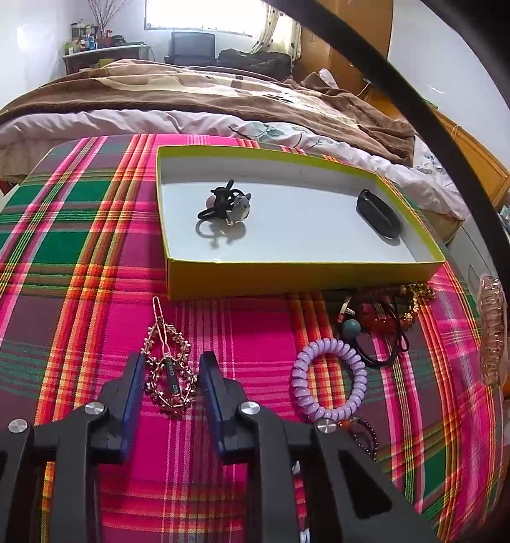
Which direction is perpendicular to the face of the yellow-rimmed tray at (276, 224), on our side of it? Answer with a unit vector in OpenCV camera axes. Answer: (0.27, -0.62, -0.74)
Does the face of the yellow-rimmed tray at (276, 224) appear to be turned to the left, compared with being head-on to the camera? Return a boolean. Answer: false
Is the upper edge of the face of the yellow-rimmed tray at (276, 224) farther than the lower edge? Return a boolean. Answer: true
